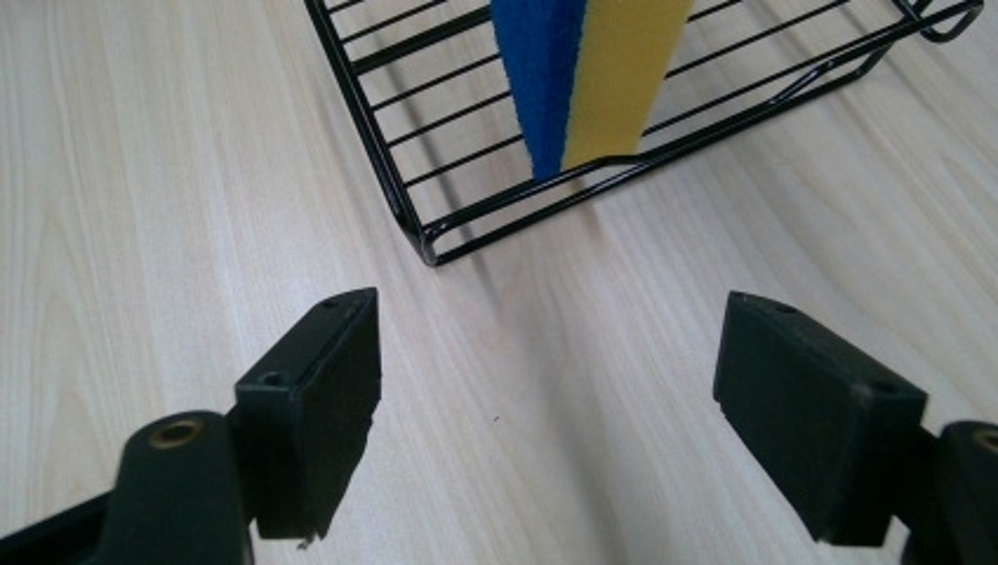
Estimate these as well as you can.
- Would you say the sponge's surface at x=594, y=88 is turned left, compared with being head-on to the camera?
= Nope
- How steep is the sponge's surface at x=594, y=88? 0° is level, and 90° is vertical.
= 89 degrees
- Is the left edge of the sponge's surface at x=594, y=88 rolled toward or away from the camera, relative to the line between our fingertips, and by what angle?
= Toward the camera by 10 degrees
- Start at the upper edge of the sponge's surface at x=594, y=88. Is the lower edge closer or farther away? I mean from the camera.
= Farther away
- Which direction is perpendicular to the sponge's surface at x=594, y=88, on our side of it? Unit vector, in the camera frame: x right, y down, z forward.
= x=0.18, y=0.92, z=-0.34
